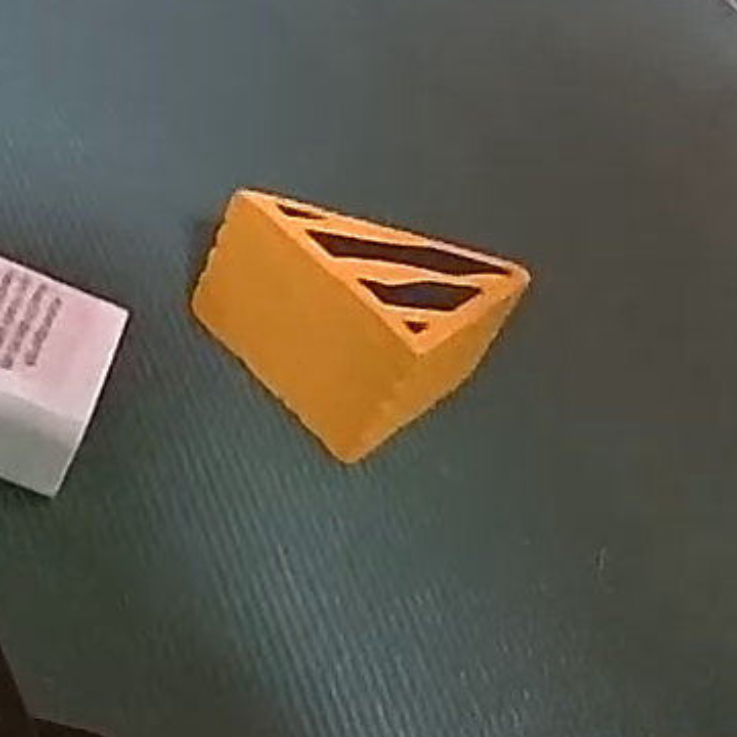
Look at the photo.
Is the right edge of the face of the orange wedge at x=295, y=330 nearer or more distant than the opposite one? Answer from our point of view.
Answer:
nearer
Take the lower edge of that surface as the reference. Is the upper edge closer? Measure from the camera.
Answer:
yes
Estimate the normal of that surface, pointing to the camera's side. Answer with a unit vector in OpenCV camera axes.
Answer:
[-0.57, 0.35, -0.75]
